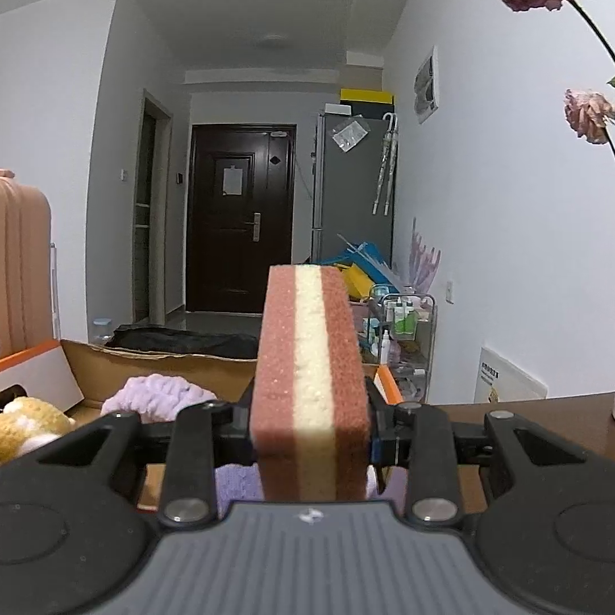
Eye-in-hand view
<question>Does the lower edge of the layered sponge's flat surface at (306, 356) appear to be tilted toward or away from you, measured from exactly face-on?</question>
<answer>Toward</answer>
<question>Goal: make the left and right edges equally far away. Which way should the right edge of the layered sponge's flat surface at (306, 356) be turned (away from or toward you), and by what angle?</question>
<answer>0°</answer>
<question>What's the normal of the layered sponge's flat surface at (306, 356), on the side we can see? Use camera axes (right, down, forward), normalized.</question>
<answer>x=0.00, y=-0.86, z=-0.52</answer>
